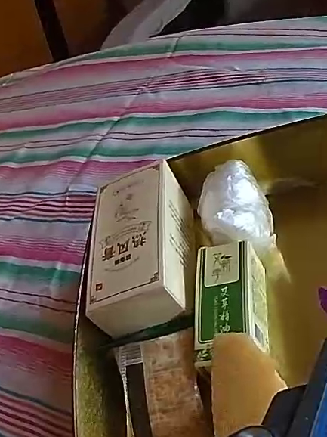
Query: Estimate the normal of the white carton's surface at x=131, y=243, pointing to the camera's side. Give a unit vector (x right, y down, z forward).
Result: (-0.46, -0.62, -0.64)
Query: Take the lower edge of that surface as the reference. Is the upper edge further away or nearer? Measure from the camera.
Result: Further away
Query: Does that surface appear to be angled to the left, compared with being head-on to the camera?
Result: Yes
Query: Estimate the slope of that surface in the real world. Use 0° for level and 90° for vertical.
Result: 7°
